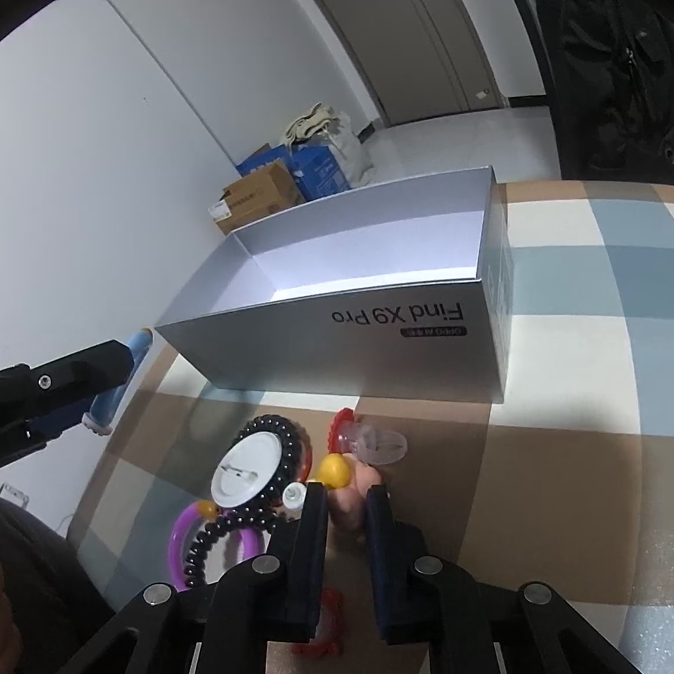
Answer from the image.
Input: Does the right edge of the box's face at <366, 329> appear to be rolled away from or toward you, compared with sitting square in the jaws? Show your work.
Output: Normal (right, down, forward): [-0.36, 0.73, -0.58]
Line between the fingertips: [1.00, 0.00, -0.03]
Result: toward me
